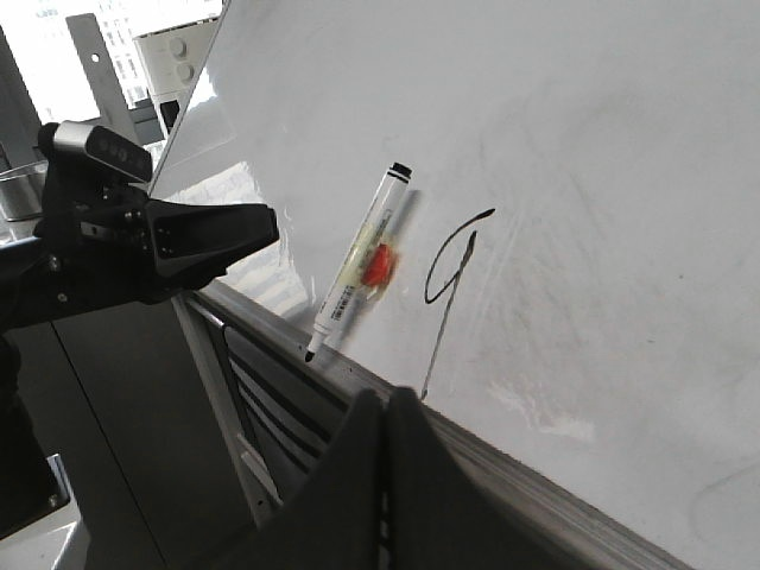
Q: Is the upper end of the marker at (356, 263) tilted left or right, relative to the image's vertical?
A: right
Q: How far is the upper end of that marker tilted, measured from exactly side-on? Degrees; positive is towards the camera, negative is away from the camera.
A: 6
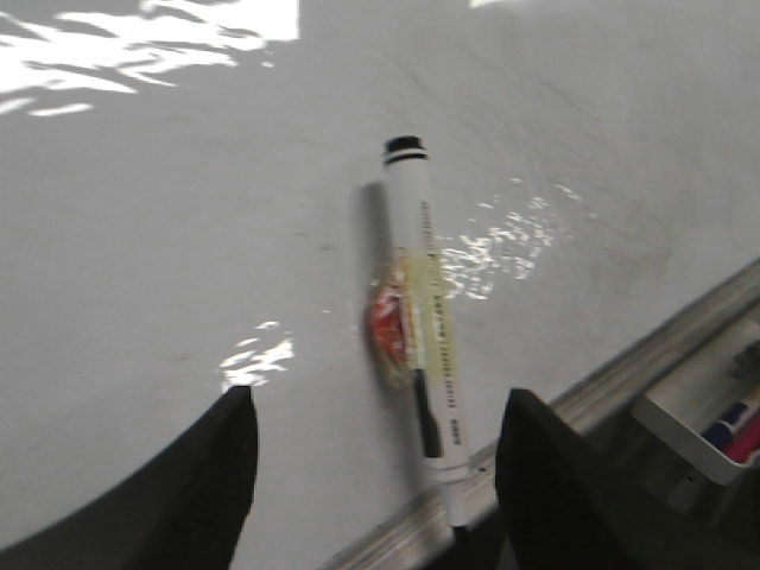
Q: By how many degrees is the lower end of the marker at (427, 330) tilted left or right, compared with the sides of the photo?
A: right by 8°
